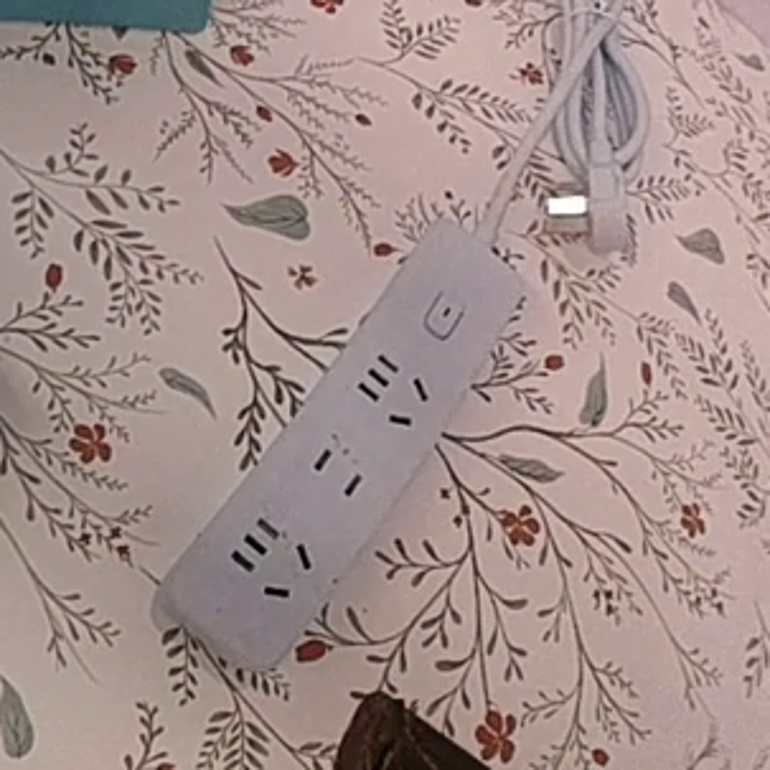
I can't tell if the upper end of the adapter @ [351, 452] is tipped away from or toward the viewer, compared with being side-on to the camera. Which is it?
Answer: Away.
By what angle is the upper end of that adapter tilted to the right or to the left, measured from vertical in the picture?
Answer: 36° right.
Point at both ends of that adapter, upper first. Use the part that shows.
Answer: [486, 244] and [199, 647]
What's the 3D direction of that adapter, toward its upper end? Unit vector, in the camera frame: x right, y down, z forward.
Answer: (0.50, -0.71, 0.49)
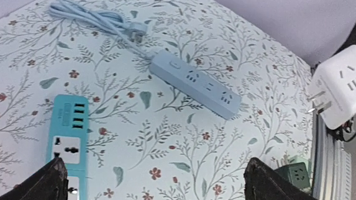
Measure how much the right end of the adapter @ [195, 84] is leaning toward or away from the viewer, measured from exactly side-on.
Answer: 1° away.
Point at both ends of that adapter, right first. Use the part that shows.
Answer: [237, 112] and [153, 57]
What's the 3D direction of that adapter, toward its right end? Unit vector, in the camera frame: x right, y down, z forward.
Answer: (0.83, 0.56, -0.01)
